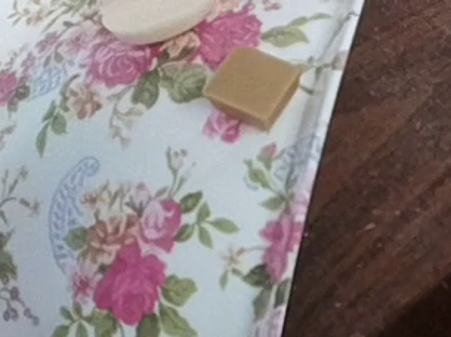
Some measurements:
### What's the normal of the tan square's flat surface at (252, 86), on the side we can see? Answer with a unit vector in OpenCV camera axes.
(-0.19, -0.37, -0.91)

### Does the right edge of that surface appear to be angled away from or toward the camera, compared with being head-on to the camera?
Toward

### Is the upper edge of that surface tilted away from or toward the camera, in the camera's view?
Away

